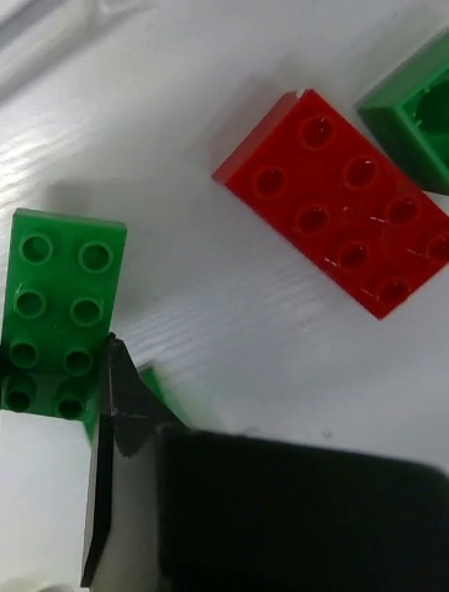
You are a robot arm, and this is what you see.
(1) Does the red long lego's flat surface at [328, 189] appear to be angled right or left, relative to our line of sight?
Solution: right
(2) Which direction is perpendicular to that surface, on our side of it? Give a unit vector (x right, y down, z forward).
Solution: (0.20, 0.31, -0.93)
